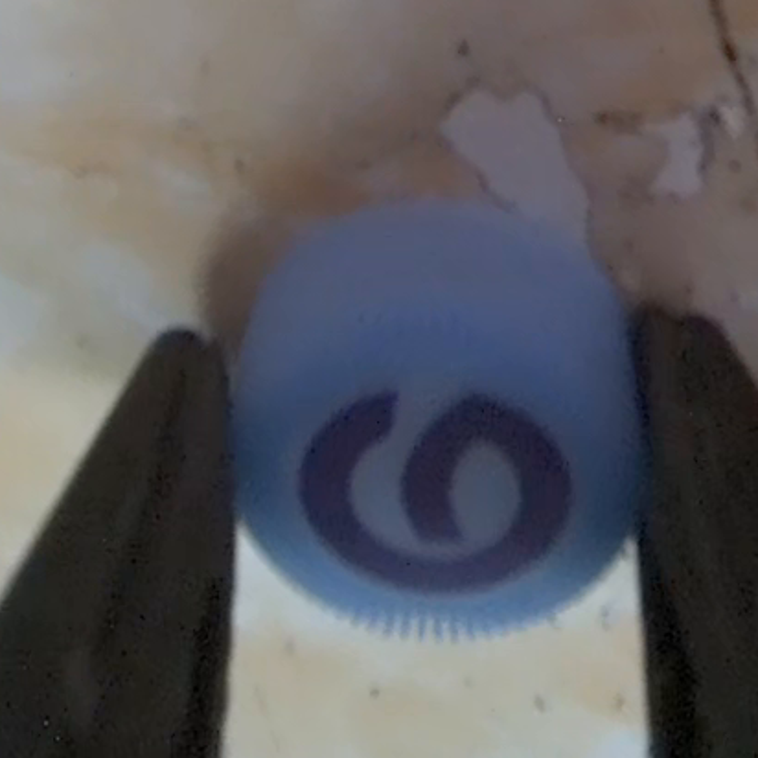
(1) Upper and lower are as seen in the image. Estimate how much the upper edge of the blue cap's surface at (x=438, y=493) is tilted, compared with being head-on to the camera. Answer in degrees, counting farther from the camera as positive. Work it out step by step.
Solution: Normal (right, down, forward): x=-0.06, y=0.72, z=-0.69
Result: -50
